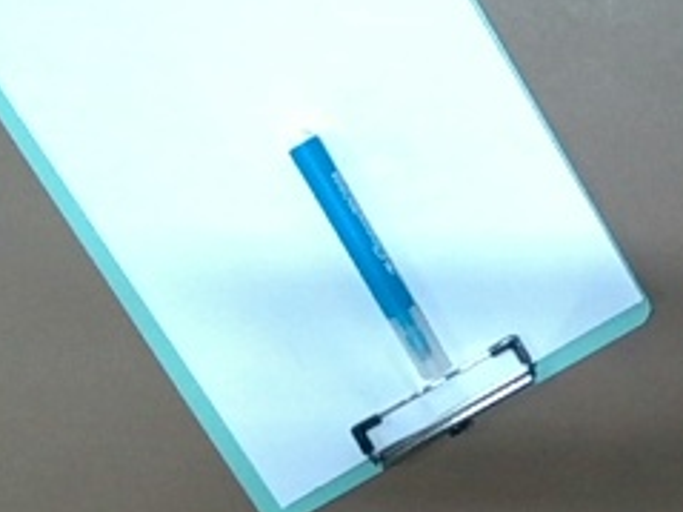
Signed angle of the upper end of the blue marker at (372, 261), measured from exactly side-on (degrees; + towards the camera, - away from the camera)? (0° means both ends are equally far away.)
10
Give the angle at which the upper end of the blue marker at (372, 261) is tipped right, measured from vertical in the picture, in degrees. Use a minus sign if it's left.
-31
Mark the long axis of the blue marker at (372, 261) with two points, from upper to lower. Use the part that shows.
(301, 142) and (442, 378)
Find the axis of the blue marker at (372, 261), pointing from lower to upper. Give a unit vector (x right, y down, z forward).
x=-0.51, y=-0.85, z=-0.15
